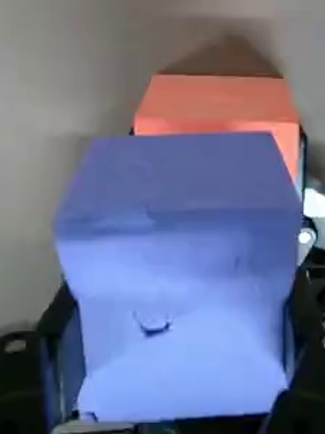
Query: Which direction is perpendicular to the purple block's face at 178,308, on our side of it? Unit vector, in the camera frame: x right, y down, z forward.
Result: x=-0.04, y=0.47, z=-0.88
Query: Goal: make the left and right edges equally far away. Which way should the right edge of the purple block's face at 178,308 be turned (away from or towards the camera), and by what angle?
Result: turn it away from the camera by 1°
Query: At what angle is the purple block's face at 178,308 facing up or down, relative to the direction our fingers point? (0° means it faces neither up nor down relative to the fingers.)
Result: down by 9°
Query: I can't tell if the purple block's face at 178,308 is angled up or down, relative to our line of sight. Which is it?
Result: down
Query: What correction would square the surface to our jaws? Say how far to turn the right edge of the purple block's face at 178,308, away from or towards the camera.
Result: turn it towards the camera by 4°
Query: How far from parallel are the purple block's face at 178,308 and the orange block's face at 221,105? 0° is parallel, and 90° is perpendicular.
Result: 85°
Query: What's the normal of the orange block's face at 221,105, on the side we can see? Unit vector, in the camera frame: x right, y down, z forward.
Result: x=0.00, y=-0.84, z=-0.54
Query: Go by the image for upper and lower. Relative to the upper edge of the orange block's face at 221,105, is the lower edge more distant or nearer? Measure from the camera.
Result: nearer
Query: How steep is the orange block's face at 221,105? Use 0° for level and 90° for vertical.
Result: 88°
